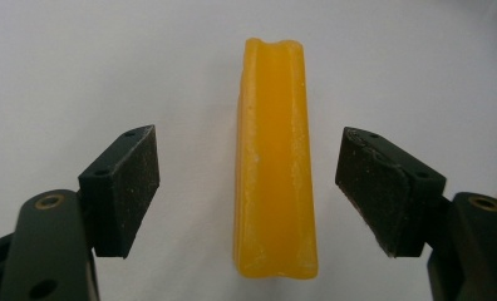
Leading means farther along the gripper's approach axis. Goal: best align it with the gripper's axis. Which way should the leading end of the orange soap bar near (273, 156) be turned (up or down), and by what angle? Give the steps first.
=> Ends: upper (272, 37); lower (273, 277)
Axis, lower to upper (right, down, forward): (0.03, -0.94, 0.34)
Fingers: (-0.06, -0.30, 0.95)
Result: Turn it 53° down
